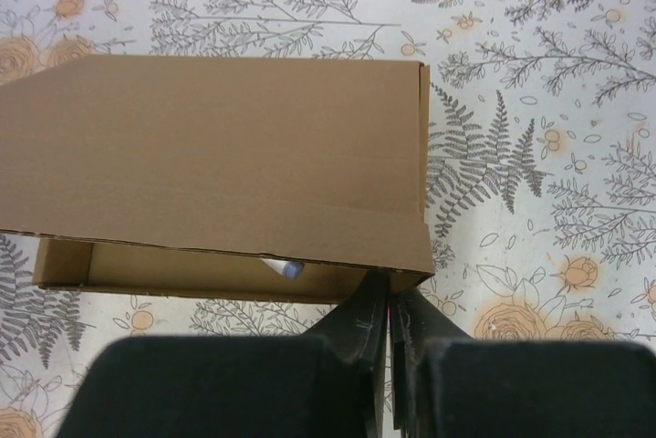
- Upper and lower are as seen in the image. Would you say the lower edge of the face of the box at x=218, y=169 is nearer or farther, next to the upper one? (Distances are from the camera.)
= Nearer.
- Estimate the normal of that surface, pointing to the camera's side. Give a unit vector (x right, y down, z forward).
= [-0.07, -0.78, -0.63]
